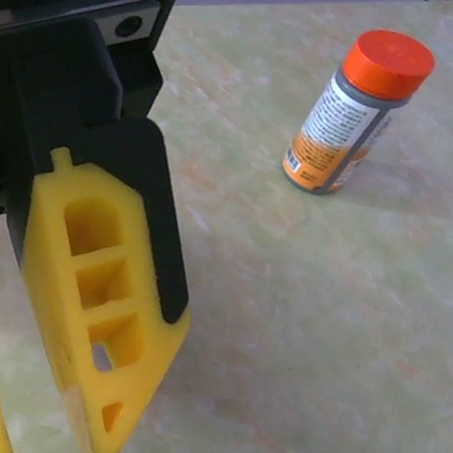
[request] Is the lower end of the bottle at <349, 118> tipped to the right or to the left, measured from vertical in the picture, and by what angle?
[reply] To the left by 35 deg.
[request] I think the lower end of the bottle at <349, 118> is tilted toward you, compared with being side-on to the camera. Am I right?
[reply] No.
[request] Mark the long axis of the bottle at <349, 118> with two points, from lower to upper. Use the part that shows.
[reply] <300, 188> and <407, 35>
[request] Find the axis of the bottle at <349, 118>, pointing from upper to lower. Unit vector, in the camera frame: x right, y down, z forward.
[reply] x=-0.35, y=0.66, z=0.67
